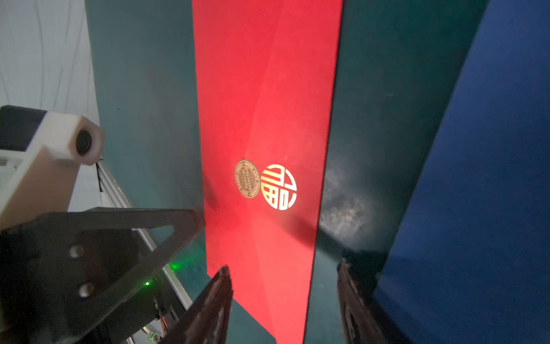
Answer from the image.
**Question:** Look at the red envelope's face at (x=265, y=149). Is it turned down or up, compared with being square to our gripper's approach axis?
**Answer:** Up

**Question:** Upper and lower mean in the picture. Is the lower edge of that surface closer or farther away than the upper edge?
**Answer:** Farther away

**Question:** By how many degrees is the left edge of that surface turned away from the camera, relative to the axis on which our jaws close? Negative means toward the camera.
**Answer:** 36

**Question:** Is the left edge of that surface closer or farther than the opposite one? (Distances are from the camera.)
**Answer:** Farther

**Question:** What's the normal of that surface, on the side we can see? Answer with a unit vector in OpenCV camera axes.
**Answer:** x=-0.62, y=0.21, z=-0.76

